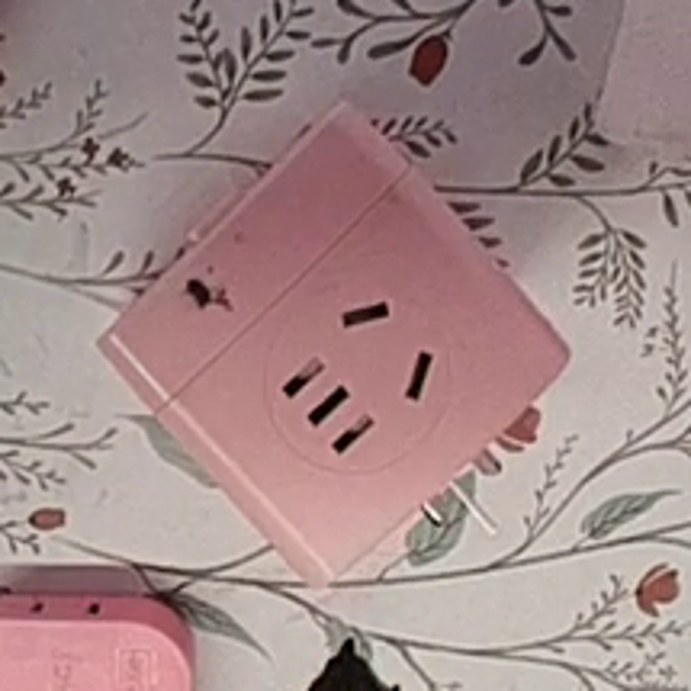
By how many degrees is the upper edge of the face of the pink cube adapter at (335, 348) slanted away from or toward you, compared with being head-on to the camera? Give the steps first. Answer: Normal (right, down, forward): (0.10, 0.14, -0.98)
Result: 8 deg toward
